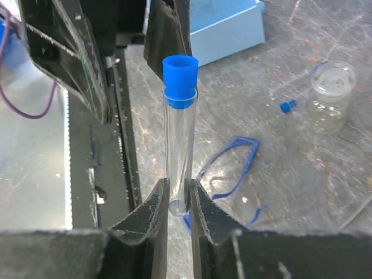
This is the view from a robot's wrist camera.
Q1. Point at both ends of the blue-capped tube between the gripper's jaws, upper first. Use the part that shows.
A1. (179, 55) and (179, 215)

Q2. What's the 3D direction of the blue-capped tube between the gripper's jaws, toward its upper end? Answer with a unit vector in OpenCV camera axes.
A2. [0.02, -0.78, -0.62]

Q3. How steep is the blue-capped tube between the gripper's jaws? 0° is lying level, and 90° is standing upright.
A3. 54°

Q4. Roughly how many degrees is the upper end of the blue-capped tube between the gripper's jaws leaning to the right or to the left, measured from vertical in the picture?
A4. 0°

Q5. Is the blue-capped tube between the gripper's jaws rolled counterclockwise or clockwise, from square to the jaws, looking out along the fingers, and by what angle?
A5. clockwise by 1°

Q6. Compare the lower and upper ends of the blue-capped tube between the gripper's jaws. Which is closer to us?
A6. the upper end

